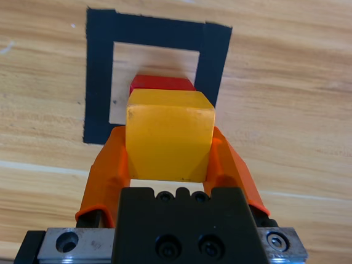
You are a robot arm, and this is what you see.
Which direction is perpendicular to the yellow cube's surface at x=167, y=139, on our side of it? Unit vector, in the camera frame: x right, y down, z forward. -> (0.07, 0.38, -0.92)
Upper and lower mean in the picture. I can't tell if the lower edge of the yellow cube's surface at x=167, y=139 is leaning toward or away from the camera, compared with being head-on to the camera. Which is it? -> Away from the camera
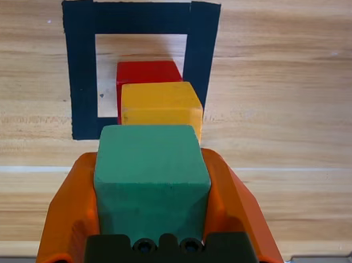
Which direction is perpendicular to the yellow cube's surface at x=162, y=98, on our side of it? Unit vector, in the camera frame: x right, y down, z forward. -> (0.07, -0.85, -0.53)
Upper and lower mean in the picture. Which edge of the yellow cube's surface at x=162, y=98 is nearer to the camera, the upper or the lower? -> The lower edge
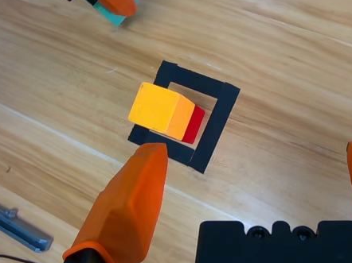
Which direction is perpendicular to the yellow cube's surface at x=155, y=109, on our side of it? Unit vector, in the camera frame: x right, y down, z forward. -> (-0.39, -0.16, -0.91)
